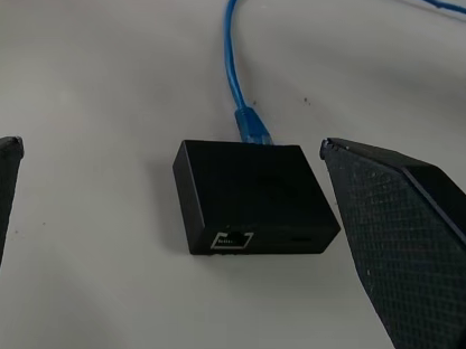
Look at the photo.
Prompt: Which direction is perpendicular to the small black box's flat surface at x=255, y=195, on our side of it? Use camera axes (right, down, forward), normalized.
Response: (0.31, -0.62, -0.72)

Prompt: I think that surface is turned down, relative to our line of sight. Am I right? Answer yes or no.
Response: No

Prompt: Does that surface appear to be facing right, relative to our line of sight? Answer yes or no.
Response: Yes

